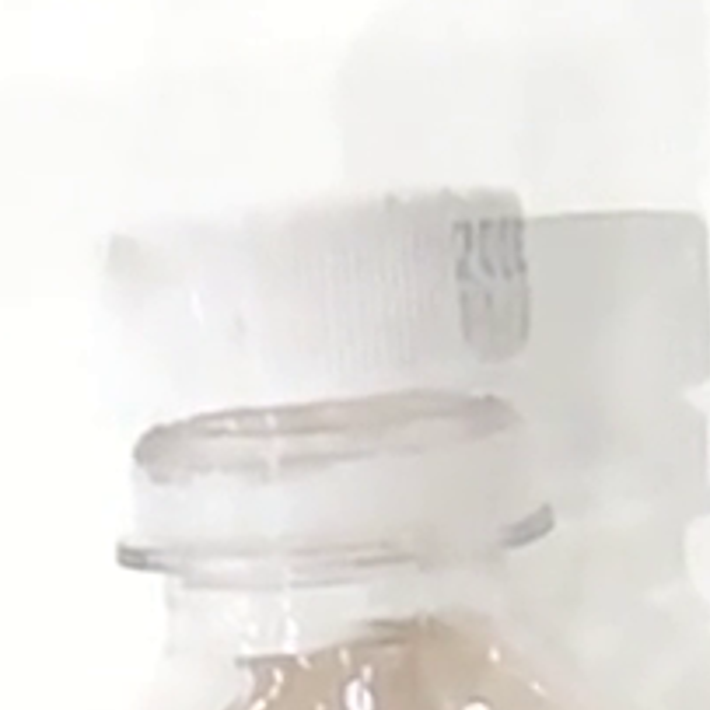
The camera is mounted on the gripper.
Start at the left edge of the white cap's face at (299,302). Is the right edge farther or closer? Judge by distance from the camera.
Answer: Closer.
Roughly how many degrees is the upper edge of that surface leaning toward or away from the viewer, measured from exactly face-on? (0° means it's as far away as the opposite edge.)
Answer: 5° toward the viewer.
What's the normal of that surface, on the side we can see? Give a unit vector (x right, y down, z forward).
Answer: x=-0.38, y=0.10, z=-0.92
